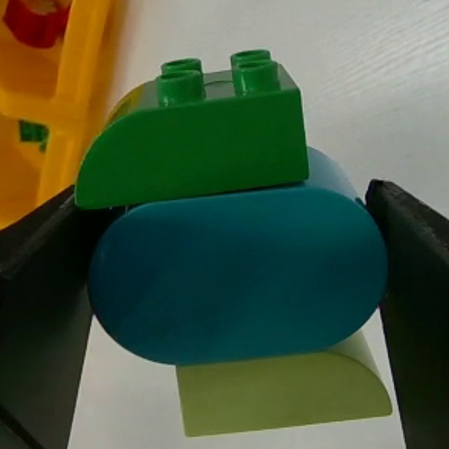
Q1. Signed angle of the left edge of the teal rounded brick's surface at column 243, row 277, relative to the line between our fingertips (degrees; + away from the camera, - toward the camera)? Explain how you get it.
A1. Normal (right, down, forward): x=0.00, y=0.38, z=-0.92
Line between the fingertips: x=1.00, y=0.00, z=-0.04
Result: -2

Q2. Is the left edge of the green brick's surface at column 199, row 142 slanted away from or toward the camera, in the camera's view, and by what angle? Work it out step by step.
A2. Normal (right, down, forward): x=0.00, y=0.37, z=-0.93
Result: Away by 2°.

